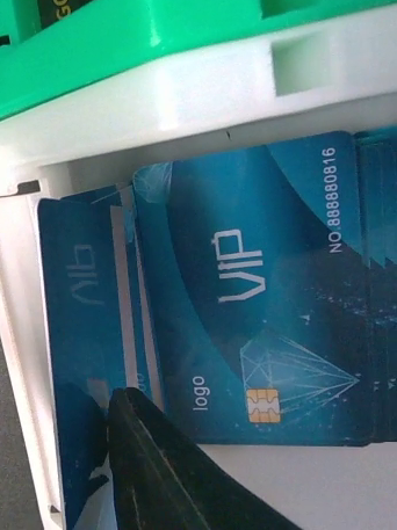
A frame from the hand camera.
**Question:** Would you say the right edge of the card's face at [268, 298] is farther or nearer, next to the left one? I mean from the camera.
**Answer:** Farther

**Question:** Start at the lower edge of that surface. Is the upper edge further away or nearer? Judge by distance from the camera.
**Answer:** Nearer

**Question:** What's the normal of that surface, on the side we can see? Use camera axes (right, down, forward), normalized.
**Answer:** [0.09, 0.25, -0.96]

